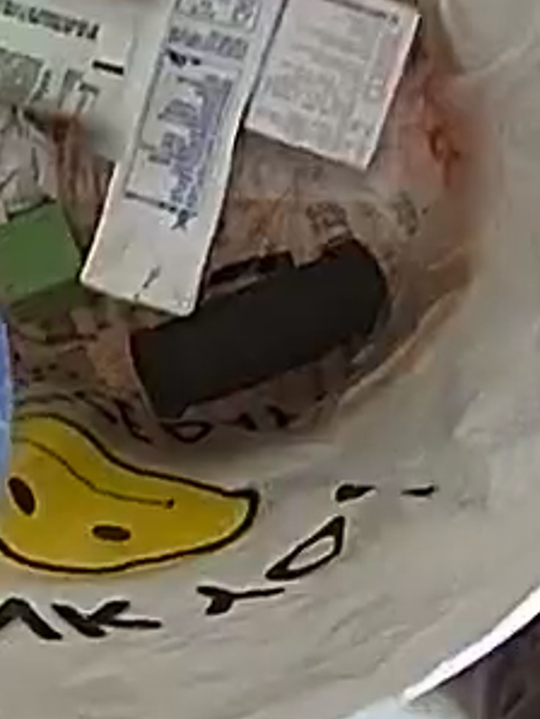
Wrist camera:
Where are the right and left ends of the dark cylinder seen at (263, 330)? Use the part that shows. (385, 277) and (140, 381)
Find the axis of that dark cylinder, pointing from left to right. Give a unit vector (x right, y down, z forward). x=0.91, y=-0.40, z=0.08
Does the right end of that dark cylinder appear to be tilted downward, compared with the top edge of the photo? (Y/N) N
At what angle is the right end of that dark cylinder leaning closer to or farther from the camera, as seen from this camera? Farther by 5°
